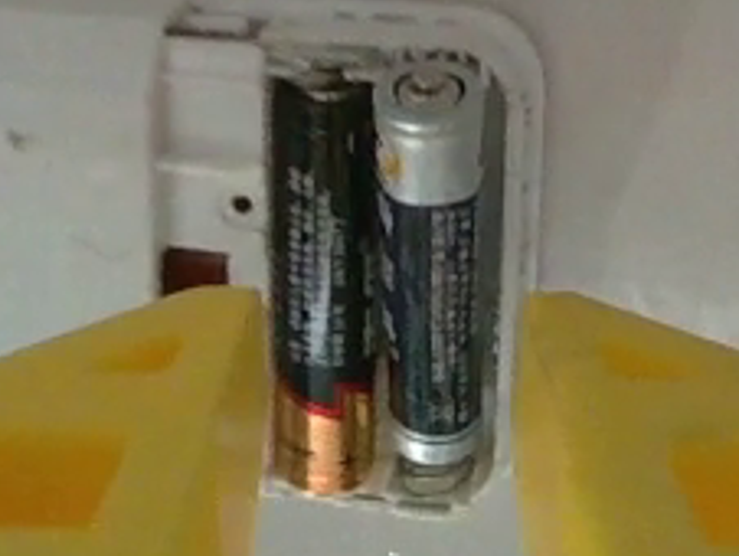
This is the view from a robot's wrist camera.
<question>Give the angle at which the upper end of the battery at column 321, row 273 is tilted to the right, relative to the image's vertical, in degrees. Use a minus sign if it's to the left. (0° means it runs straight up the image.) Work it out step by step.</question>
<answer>Ends: upper column 313, row 70; lower column 330, row 492
Result: -2</answer>
